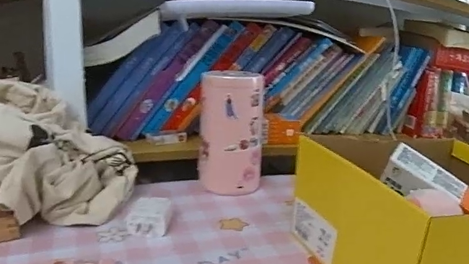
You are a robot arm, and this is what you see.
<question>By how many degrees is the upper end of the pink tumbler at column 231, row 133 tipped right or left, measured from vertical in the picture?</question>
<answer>Right by 2 degrees.</answer>
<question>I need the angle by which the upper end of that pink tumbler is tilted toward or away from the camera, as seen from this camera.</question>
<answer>Toward the camera by 13 degrees.</answer>
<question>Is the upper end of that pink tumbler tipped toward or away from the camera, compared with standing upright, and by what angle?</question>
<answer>Away from the camera by 2 degrees.</answer>
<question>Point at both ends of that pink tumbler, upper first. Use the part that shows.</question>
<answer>column 233, row 71 and column 229, row 195</answer>
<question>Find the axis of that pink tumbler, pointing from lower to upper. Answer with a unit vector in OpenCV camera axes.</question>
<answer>x=0.04, y=-0.98, z=-0.22</answer>
